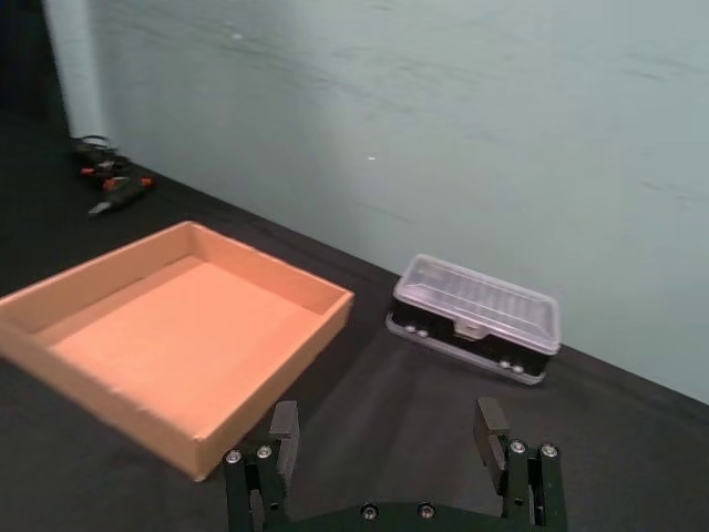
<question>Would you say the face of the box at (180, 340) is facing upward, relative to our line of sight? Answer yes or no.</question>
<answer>Yes</answer>
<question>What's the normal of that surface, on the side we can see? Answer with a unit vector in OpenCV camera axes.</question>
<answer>(0.20, -0.84, -0.50)</answer>
